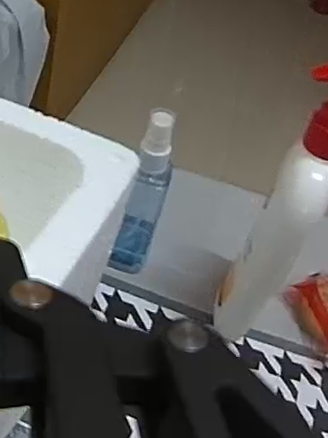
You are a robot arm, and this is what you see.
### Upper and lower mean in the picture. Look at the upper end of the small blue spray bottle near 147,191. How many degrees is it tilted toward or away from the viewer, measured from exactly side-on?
toward by 35 deg

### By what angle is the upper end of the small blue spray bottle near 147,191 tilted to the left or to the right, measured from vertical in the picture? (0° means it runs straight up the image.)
right by 14 deg

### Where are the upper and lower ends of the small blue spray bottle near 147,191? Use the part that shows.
166,110 and 124,272

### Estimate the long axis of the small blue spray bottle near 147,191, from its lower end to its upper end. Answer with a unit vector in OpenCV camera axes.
(0.22, -0.77, -0.60)

